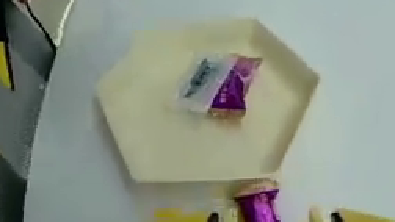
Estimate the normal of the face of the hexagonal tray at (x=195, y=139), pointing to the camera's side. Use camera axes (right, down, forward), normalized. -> [-0.14, -0.59, -0.79]
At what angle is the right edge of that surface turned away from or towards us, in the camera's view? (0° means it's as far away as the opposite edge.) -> Towards by 10 deg.
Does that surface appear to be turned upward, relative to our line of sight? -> Yes.
